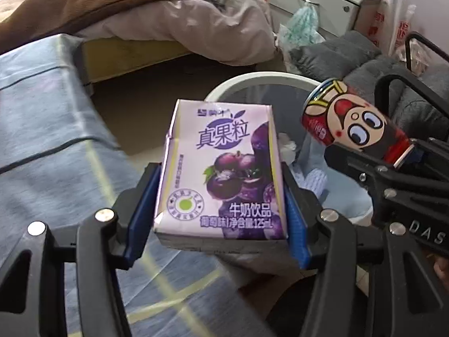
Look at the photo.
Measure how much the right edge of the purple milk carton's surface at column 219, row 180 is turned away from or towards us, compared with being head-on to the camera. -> Away by 3 degrees
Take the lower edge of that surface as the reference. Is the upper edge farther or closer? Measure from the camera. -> Farther
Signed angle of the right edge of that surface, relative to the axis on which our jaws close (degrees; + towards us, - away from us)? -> -1
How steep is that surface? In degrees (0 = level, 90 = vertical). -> 5 degrees
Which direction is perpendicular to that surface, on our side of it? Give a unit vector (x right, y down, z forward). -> (0.07, -0.52, -0.85)
